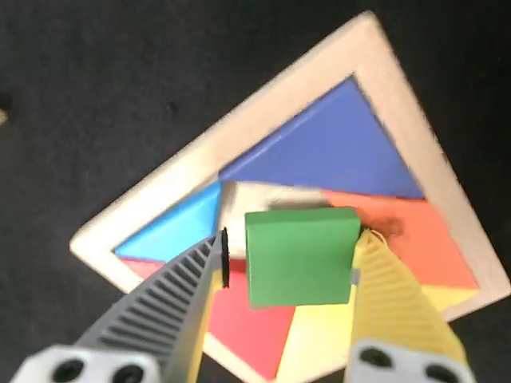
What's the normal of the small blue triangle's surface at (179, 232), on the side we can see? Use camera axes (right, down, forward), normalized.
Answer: x=0.03, y=0.54, z=-0.84
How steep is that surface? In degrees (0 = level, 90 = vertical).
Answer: 2°
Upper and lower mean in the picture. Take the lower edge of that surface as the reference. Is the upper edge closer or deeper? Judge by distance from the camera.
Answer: closer
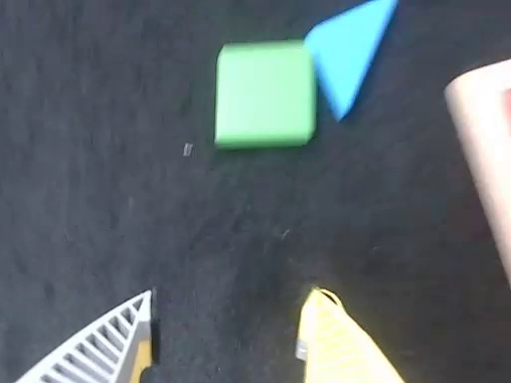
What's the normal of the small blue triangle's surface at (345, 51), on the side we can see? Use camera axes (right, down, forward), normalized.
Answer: x=-0.03, y=-0.20, z=-0.98
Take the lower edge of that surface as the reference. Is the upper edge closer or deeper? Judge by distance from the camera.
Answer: deeper
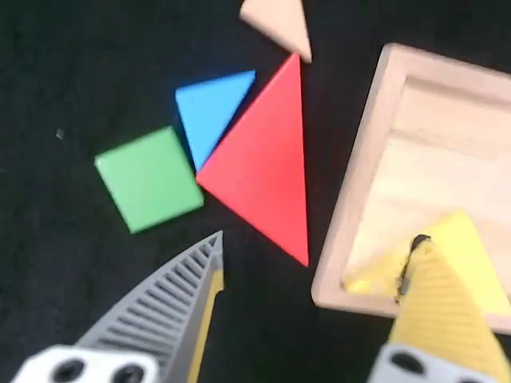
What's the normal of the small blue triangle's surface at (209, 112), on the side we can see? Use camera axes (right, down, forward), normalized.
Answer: x=0.03, y=0.30, z=-0.95
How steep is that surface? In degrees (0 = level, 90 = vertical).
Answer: 3°
